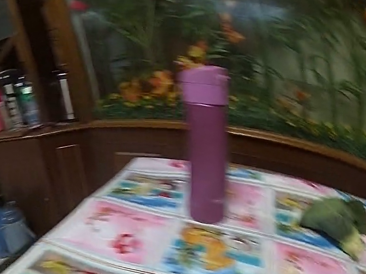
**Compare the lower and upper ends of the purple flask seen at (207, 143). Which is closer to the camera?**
the upper end

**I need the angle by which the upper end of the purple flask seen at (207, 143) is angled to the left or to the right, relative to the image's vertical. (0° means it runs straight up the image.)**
to the left by 3 deg

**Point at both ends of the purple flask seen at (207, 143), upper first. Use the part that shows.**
(198, 65) and (206, 223)

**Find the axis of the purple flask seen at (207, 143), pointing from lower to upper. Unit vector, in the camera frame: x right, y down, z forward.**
(-0.03, -0.97, -0.24)

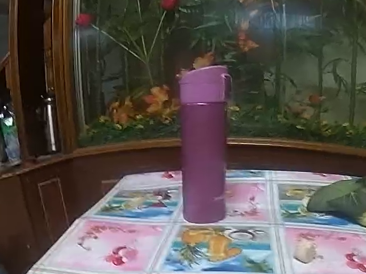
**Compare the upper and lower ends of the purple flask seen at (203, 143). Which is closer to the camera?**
the upper end

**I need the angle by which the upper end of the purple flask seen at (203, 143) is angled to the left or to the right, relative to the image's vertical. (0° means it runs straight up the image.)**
to the right by 1 deg

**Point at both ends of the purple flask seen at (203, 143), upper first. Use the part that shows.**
(205, 65) and (203, 223)

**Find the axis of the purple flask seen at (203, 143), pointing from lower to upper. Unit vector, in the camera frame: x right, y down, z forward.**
(-0.02, -0.99, -0.17)

